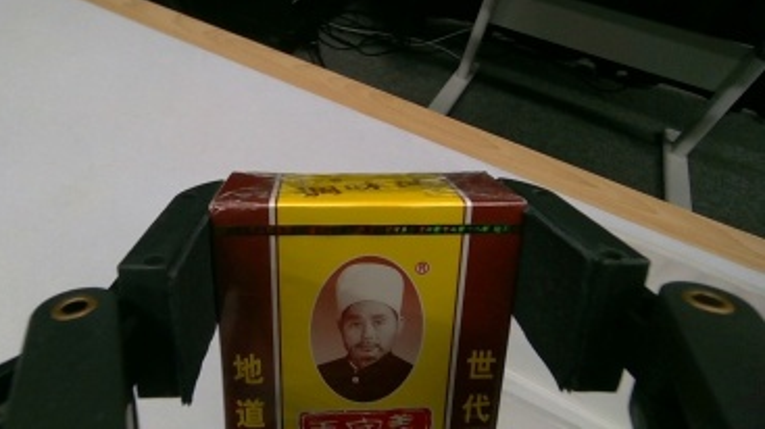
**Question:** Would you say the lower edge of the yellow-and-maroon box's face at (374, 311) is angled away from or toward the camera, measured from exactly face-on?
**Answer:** Away.

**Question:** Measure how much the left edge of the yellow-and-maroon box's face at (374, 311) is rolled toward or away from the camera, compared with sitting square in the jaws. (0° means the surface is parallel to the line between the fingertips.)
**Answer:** Toward by 1 deg.

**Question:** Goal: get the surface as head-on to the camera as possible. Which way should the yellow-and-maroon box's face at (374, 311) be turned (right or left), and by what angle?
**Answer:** Turn it left by 8 deg.

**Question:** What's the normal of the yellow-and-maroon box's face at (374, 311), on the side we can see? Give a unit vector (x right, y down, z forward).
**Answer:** (0.15, 0.33, -0.93)

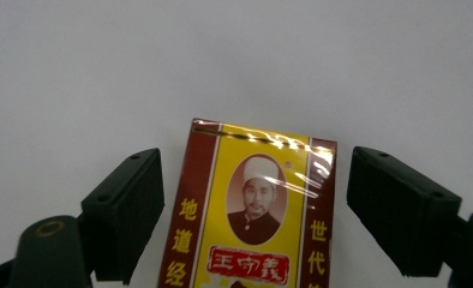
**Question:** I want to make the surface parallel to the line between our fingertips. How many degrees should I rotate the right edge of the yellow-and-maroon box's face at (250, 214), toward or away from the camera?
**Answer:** Turn it toward the camera by 2 deg.

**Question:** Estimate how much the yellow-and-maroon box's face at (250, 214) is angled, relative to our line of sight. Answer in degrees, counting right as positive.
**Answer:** 5

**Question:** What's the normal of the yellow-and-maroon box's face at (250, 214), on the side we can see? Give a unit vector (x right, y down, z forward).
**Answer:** (0.04, -0.26, -0.97)

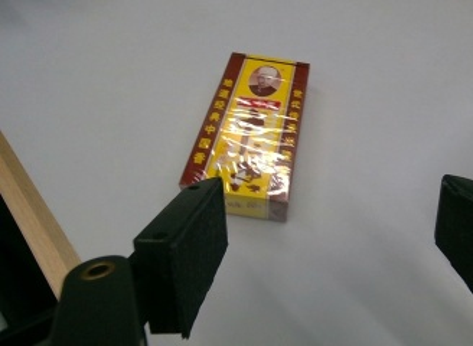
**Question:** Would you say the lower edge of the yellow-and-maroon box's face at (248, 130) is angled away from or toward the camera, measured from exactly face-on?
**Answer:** Toward.

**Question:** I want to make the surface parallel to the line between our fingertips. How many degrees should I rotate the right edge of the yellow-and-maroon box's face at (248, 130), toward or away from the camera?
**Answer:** Turn it toward the camera by 5 deg.

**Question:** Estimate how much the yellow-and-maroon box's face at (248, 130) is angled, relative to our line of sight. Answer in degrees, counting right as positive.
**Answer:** -3

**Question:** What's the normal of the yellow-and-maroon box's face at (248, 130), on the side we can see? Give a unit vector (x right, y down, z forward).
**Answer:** (-0.08, -0.56, -0.83)

